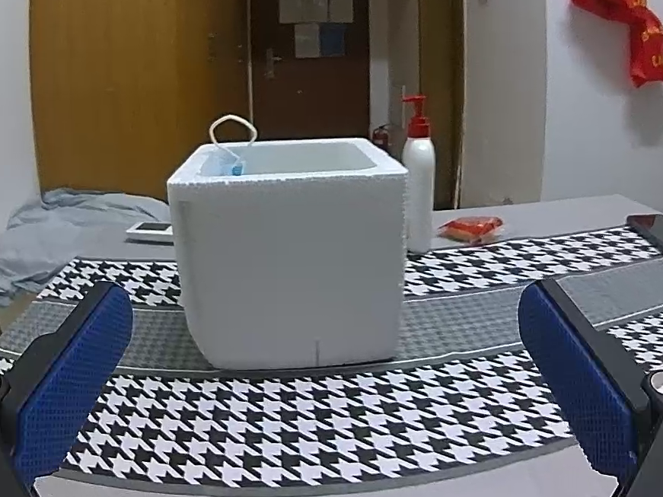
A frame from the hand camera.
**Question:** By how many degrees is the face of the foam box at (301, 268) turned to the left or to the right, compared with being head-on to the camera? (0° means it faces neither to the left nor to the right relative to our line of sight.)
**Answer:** 4° to the right

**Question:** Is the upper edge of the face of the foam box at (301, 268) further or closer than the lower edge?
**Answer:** Closer

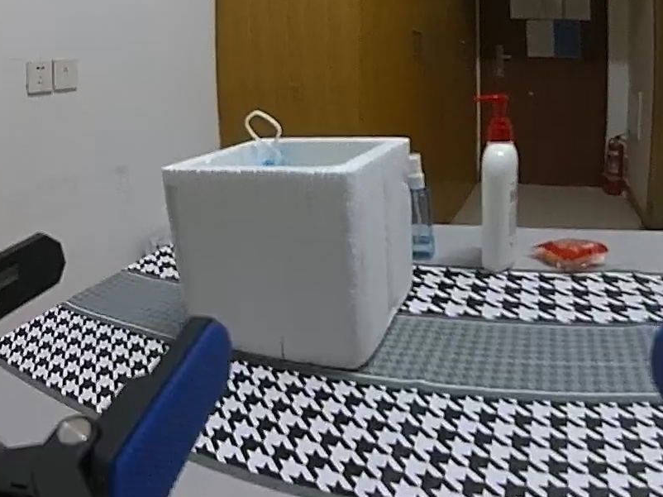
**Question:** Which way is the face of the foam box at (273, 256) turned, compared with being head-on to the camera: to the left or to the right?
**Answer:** To the left

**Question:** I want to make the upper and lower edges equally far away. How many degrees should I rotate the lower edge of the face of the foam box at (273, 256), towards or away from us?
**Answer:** Turn it 23° towards us

